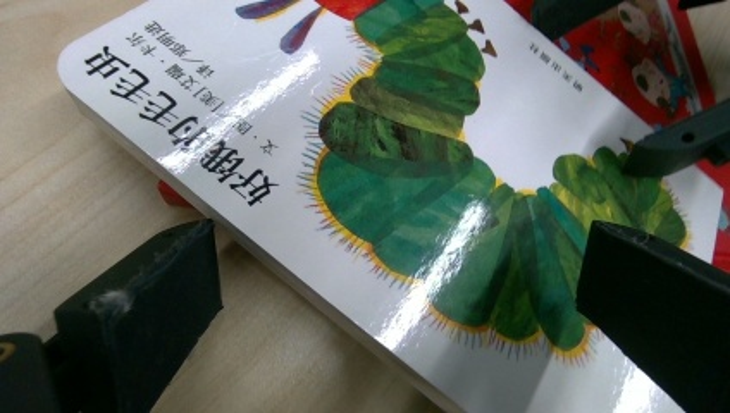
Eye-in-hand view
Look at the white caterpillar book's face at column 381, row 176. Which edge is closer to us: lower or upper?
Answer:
the lower edge
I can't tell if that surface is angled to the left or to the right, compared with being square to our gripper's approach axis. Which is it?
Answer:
to the right
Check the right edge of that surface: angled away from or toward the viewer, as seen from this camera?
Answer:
away from the viewer
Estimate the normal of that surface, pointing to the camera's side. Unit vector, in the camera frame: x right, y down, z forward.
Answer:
[0.28, -0.34, -0.90]
